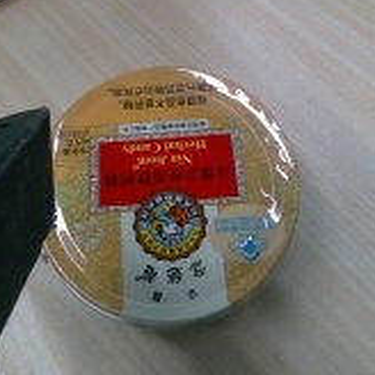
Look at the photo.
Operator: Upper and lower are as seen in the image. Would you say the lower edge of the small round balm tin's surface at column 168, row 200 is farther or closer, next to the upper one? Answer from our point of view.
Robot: closer
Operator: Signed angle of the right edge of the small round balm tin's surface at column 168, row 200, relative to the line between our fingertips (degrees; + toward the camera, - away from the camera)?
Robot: 1
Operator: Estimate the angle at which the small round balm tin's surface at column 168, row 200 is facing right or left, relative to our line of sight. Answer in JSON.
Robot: {"direction": "left", "degrees": 2}
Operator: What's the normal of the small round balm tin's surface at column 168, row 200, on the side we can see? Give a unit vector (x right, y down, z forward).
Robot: [0.00, -0.33, -0.95]
